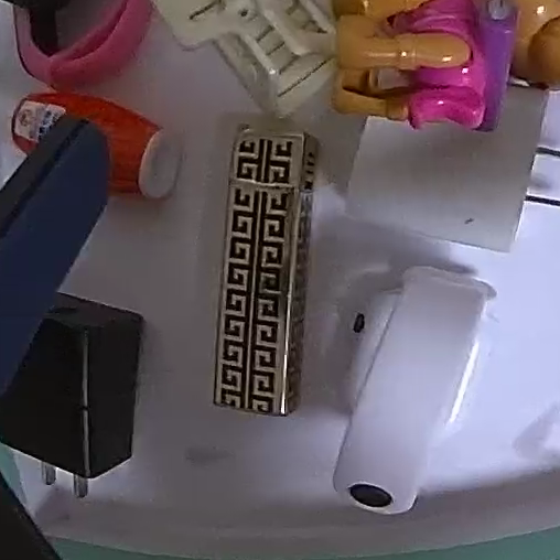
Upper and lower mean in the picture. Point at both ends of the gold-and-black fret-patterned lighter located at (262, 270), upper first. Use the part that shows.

(274, 124) and (253, 415)

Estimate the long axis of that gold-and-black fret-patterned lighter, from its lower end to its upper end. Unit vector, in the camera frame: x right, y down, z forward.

[0.08, -0.99, -0.12]

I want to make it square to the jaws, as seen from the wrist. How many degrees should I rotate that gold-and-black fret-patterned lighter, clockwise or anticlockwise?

Turn it anticlockwise by 4 degrees.

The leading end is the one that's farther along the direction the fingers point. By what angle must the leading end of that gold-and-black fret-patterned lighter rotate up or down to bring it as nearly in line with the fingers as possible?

Turn it down by 51 degrees.

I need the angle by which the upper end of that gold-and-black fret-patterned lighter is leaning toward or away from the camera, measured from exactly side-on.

Toward by 7 degrees.

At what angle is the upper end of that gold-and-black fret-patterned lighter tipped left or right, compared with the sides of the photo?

Right by 4 degrees.

